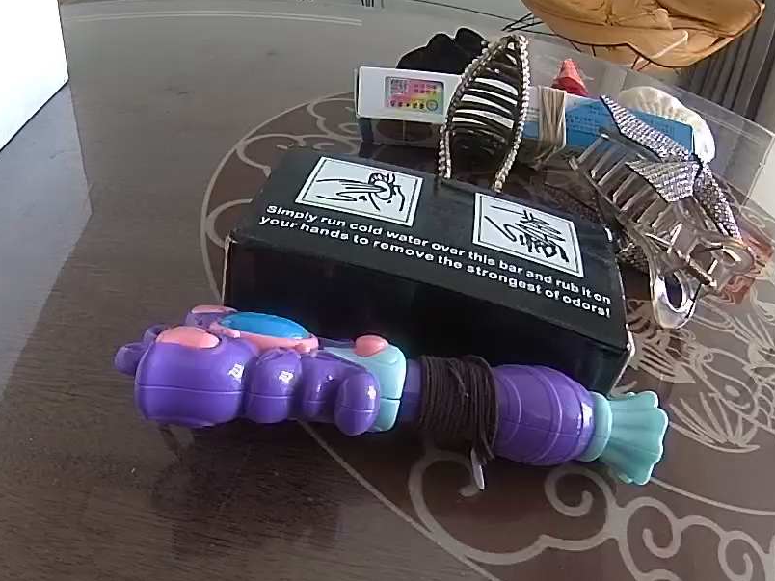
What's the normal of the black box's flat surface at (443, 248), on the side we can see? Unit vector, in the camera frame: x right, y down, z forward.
[0.18, -0.76, -0.62]
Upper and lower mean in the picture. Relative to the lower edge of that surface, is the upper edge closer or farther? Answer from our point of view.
farther
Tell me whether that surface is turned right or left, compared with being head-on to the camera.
right
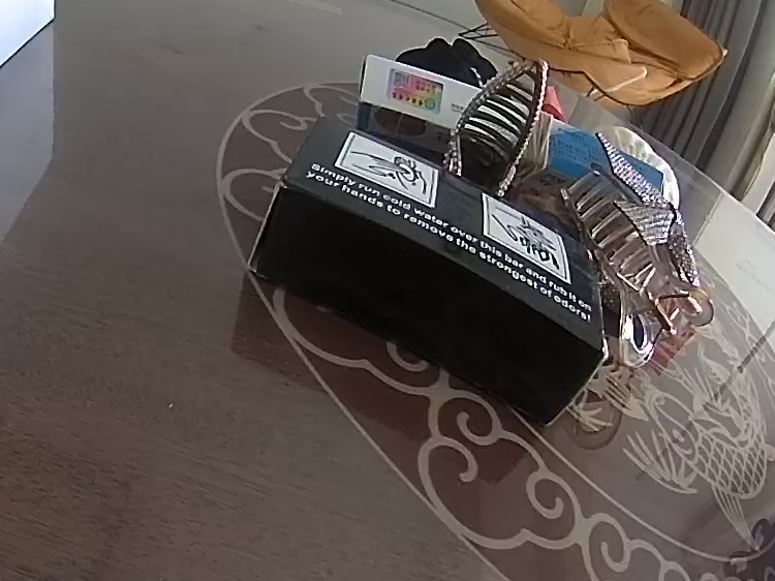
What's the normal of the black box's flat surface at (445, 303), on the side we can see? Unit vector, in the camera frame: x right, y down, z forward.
[-0.21, 0.55, -0.80]
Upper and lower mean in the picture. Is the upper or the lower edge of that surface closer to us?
upper
